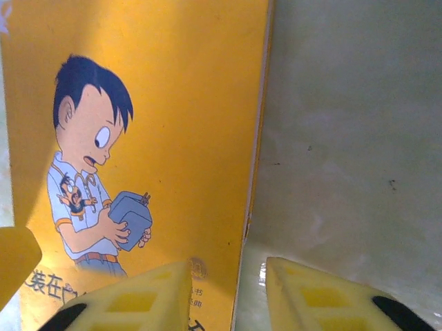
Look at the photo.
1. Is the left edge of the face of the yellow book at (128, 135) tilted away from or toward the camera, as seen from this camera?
away from the camera
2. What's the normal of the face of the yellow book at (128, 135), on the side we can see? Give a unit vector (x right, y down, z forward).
(-0.39, 0.14, -0.91)
